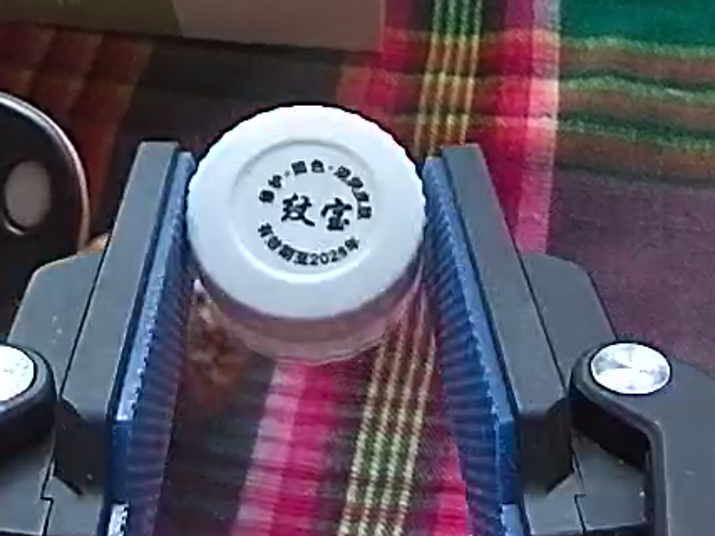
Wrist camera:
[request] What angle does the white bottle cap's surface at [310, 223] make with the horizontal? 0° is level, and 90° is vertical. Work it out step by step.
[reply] Normal (right, down, forward): [0.01, -0.24, -0.97]
Up: [-0.02, -0.39, -0.92]
Result: 9 deg
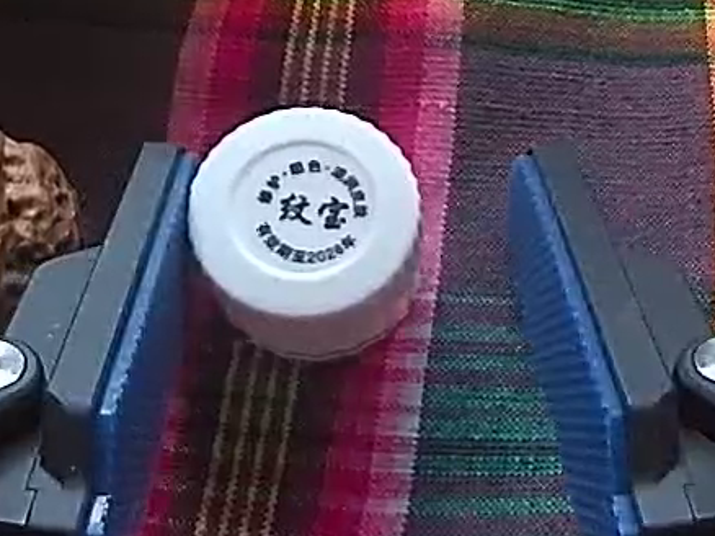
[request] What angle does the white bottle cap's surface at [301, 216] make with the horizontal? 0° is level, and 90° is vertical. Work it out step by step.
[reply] Normal (right, down, forward): [0.00, -0.06, -1.00]
Up: [-0.04, -0.32, -0.94]
Result: 16 deg
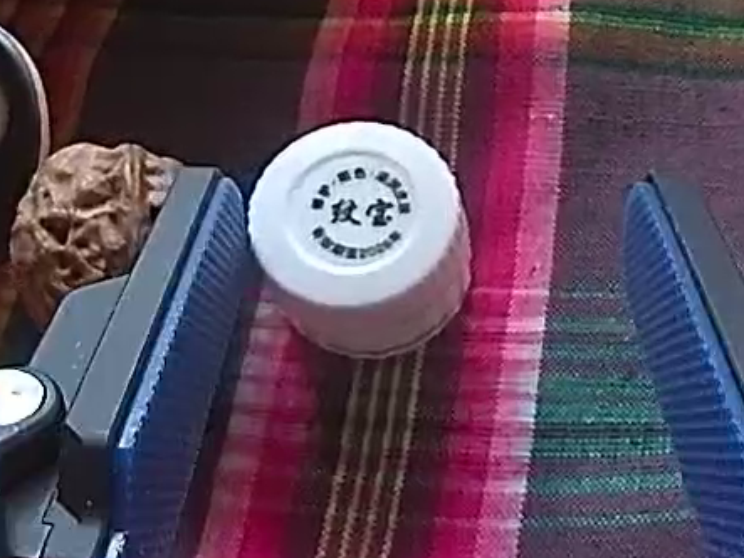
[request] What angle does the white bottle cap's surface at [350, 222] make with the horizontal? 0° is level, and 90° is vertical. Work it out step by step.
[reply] Normal (right, down, forward): [-0.15, -0.36, -0.92]
Up: [-0.13, -0.39, -0.91]
Result: 2 deg
